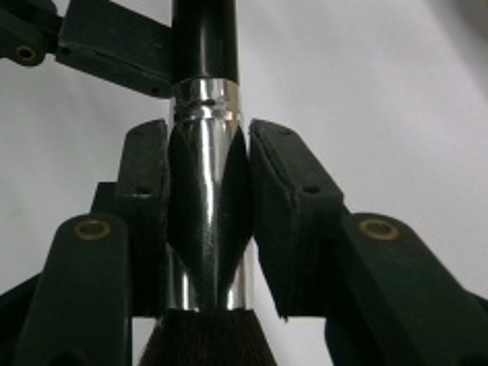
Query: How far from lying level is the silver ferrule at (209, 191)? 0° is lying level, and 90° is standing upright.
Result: 10°
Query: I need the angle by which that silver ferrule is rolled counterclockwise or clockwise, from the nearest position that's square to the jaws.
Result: 0°
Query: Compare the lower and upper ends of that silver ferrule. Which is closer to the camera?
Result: the lower end
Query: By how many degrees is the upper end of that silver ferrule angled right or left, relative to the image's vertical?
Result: 1° left
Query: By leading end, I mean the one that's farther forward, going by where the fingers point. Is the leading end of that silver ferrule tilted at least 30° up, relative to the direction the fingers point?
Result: yes
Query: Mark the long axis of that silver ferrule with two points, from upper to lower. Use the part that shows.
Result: (206, 79) and (212, 310)
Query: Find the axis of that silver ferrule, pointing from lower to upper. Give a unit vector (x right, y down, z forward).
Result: x=-0.04, y=-0.98, z=0.19
